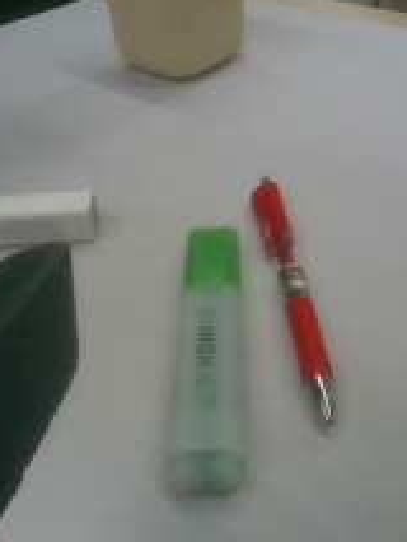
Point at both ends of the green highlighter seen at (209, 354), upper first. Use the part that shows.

(213, 227) and (204, 493)

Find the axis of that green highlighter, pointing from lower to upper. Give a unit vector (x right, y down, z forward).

[0.03, -0.66, 0.75]

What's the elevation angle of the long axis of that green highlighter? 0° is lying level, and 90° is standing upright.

1 degree

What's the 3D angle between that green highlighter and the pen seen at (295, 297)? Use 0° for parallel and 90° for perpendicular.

6 degrees

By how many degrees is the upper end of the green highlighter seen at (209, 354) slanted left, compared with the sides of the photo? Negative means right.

-2

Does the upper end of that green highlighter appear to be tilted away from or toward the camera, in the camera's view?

away

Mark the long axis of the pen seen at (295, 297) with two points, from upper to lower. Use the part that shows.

(260, 178) and (333, 422)

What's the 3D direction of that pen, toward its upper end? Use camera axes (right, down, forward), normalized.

[-0.08, -0.65, 0.75]

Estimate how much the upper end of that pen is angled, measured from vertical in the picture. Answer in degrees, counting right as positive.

-17

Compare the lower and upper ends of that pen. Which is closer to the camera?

lower

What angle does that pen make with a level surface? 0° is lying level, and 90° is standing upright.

1 degree

